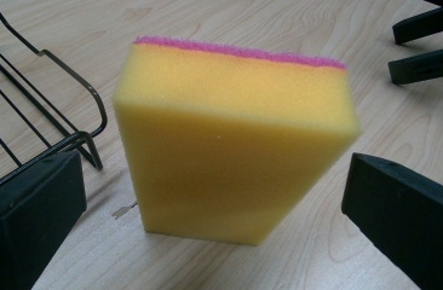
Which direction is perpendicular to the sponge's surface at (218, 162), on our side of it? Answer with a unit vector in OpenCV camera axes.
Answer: x=-0.04, y=0.79, z=-0.61
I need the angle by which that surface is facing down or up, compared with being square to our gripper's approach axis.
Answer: down by 35°
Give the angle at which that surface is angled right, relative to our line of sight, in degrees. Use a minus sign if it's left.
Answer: -5
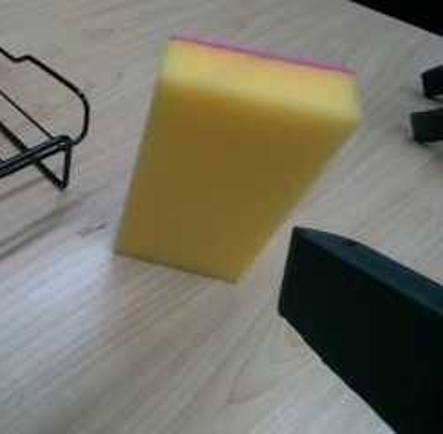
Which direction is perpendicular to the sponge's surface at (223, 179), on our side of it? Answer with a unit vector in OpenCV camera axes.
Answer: x=0.00, y=0.73, z=-0.68
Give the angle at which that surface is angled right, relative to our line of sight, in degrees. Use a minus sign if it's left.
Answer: 1
